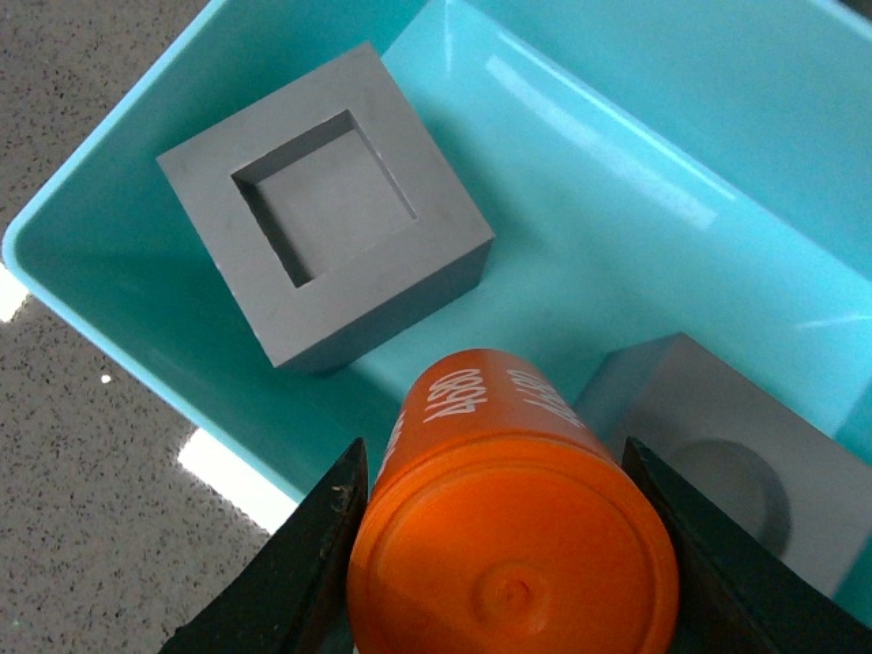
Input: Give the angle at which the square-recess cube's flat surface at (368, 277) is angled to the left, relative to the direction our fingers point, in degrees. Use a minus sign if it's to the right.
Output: 0
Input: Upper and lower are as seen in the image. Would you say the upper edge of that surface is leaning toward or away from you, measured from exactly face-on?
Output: Away
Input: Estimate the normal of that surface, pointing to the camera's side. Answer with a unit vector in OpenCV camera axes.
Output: (0.00, -0.16, -0.99)
